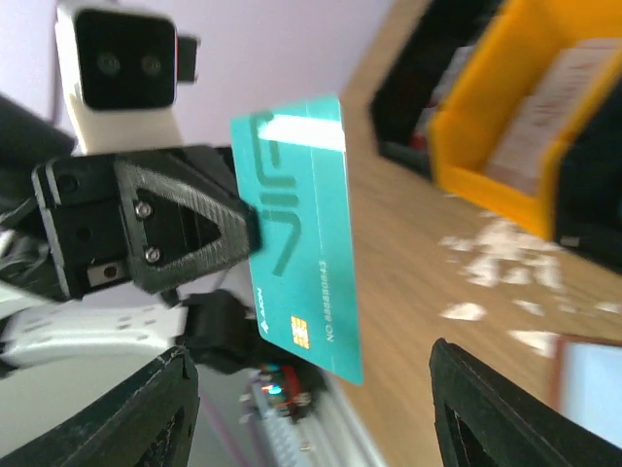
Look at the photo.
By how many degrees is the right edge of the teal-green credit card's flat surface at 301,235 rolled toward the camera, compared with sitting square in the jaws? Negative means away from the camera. 46
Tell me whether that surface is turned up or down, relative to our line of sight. Down.
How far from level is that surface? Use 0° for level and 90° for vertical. 34 degrees.
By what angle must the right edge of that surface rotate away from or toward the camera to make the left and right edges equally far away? Turn it 50 degrees away from the camera.
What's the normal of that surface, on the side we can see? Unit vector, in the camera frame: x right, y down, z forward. (-0.73, 0.23, -0.65)
